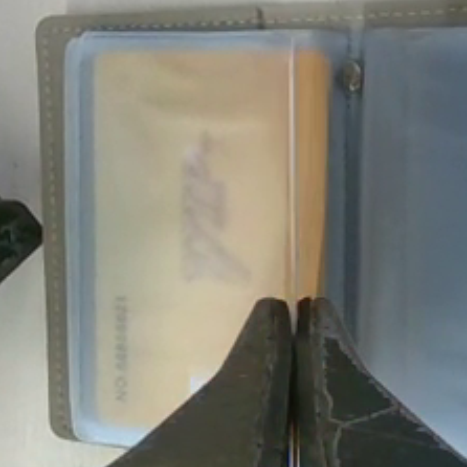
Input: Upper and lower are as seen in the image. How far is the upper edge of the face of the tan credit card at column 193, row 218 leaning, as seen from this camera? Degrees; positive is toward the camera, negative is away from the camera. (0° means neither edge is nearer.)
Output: 7
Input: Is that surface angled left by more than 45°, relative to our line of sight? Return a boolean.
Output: false
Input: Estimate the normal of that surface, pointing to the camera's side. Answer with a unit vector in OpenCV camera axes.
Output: (-0.42, 0.12, -0.90)
